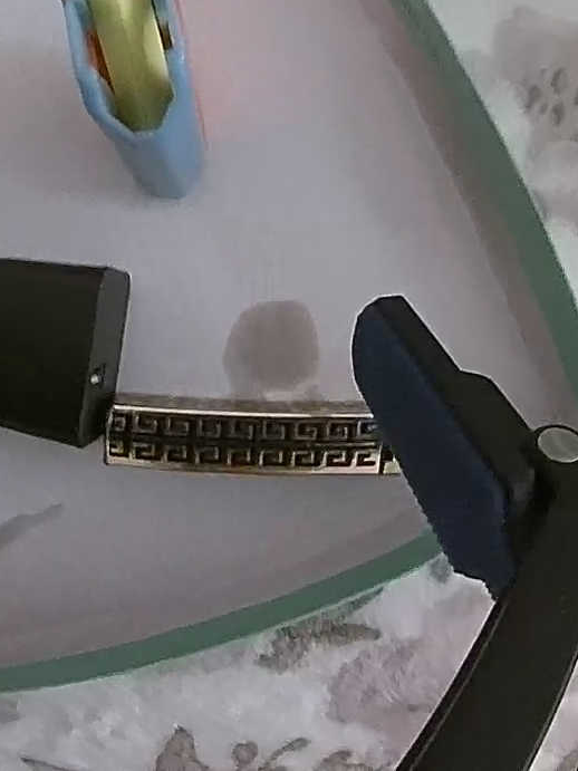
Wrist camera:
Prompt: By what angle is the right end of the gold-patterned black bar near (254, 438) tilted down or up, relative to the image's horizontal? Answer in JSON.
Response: {"direction": "down", "degrees": 2}

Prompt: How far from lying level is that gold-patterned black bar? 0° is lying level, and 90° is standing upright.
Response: 3°

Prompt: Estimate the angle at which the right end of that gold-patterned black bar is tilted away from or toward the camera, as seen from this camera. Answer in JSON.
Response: {"direction": "away", "degrees": 6}

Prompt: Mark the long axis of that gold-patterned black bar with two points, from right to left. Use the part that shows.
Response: (402, 438) and (106, 428)

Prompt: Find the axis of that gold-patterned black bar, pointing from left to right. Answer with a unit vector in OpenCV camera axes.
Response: (0.99, 0.05, 0.14)

